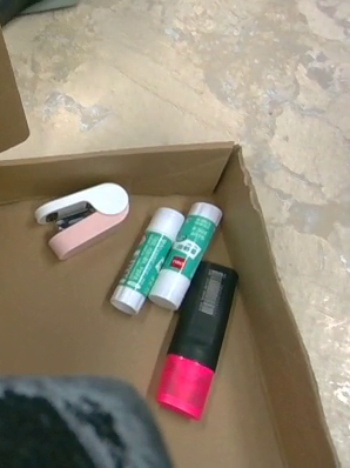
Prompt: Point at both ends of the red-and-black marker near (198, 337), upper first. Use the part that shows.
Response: (217, 264) and (178, 412)

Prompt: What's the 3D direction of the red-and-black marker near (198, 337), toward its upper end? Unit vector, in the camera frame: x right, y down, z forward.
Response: x=0.24, y=-0.88, z=0.40

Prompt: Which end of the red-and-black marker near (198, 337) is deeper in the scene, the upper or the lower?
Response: The upper end.

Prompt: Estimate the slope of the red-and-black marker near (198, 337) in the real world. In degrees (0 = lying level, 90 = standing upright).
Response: 1°.

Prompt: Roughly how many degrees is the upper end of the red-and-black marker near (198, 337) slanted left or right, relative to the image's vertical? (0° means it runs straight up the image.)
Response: 15° right.

